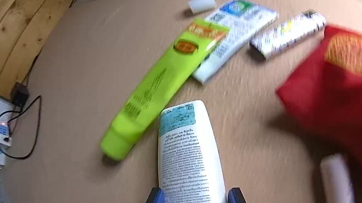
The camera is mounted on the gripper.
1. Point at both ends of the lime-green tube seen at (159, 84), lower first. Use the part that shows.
(107, 157) and (218, 18)
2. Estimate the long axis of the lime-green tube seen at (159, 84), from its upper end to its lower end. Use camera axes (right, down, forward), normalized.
[-0.60, 0.79, -0.14]
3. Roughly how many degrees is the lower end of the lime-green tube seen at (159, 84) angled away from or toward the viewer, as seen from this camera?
Toward by 10°.
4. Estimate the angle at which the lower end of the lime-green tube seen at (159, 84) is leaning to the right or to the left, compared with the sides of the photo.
Left by 38°.
